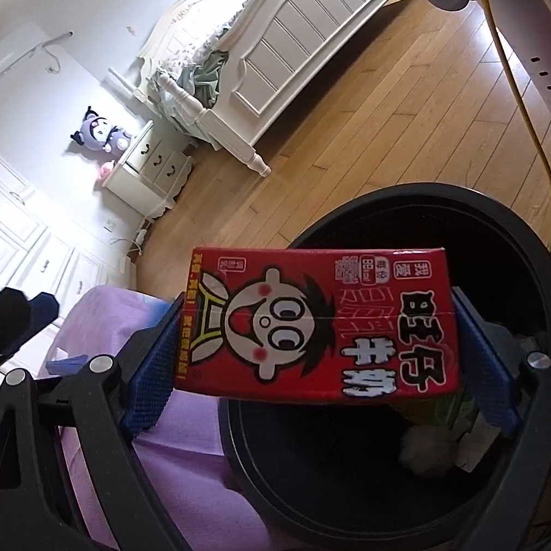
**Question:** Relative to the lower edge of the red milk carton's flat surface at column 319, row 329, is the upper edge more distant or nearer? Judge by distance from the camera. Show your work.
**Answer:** Normal (right, down, forward): (-0.14, -0.32, -0.94)
Result: more distant

